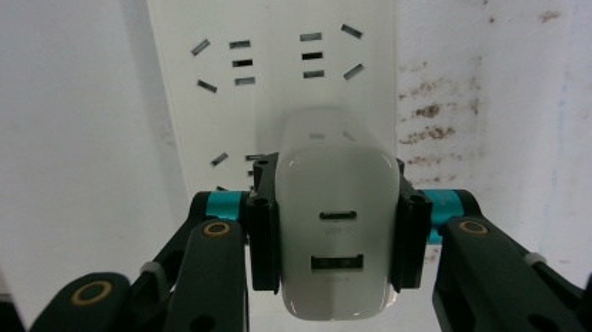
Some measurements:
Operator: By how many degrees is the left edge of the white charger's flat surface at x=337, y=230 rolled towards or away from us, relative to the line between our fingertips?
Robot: 0°
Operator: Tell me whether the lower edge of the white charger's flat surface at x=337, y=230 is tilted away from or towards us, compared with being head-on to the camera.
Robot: away
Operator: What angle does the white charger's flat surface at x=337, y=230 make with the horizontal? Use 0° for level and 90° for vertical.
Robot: 2°
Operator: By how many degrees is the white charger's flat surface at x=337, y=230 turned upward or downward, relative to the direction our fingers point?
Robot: up by 2°
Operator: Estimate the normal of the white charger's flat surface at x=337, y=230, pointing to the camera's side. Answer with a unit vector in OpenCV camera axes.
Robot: (0.01, 0.29, -0.96)
